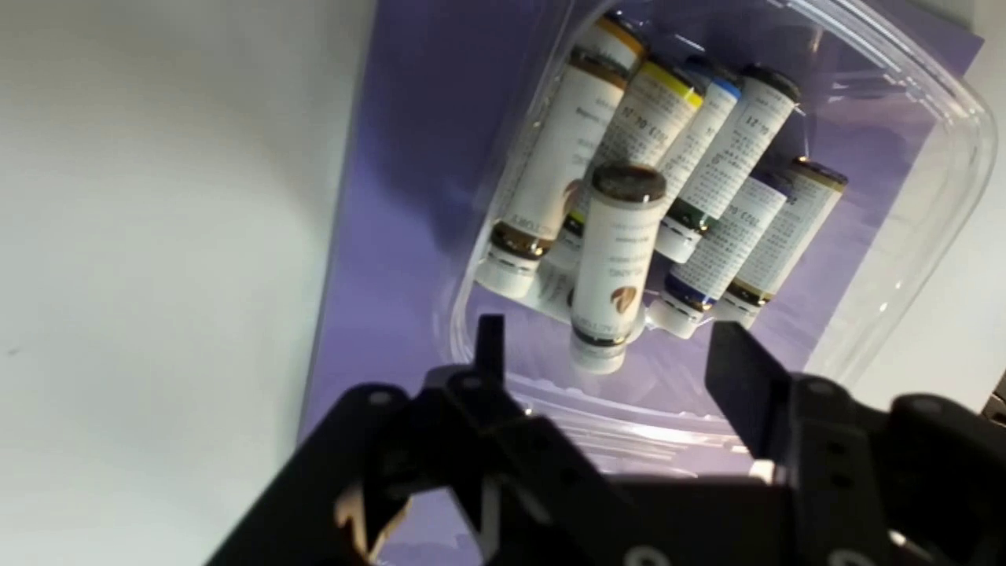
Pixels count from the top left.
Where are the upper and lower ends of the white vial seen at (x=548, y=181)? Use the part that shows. (x=604, y=60) and (x=496, y=292)
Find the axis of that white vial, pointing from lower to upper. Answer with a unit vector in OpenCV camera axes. x=0.39, y=-0.85, z=-0.35
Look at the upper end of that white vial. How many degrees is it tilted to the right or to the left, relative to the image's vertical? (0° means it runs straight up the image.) To the right by 25°
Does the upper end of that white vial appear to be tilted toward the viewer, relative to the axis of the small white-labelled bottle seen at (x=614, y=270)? No
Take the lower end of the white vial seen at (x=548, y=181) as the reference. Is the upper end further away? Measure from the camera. No
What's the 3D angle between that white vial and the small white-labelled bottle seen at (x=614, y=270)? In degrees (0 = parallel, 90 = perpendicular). 23°
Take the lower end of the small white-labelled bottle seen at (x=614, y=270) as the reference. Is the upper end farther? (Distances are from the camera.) No
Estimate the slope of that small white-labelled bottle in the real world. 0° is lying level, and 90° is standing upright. 8°
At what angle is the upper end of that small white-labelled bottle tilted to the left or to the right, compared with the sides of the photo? To the right by 11°
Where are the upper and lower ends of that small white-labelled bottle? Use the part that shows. (x=634, y=164) and (x=595, y=373)
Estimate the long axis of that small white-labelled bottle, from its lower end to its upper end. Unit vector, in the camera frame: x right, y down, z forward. x=0.05, y=-0.83, z=-0.56
